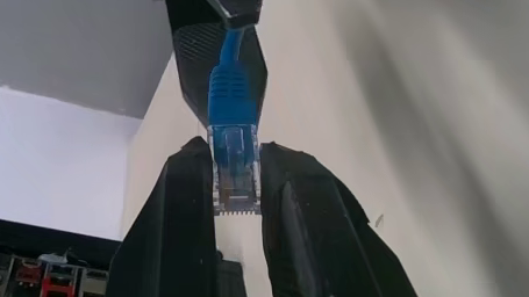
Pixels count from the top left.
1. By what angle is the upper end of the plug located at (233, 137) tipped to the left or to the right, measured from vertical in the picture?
5° left
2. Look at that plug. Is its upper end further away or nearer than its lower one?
further away
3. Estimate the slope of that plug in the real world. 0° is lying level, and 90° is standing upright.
9°
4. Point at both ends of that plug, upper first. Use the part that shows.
(226, 61) and (239, 215)
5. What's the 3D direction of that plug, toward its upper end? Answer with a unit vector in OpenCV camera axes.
[-0.10, -0.94, 0.31]
